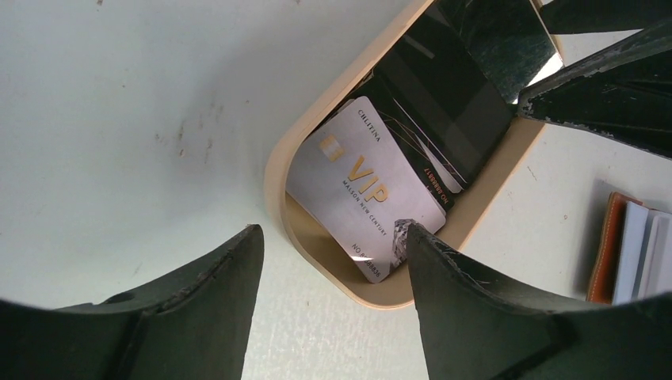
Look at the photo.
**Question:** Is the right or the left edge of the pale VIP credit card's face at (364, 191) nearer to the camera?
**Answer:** Left.

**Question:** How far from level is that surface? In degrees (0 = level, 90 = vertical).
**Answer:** 11°.

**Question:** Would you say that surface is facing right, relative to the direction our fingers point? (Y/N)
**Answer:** Y

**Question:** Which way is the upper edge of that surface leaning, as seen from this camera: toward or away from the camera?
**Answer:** Toward.

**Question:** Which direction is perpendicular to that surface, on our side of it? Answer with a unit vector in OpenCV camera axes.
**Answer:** [0.28, 0.21, -0.94]

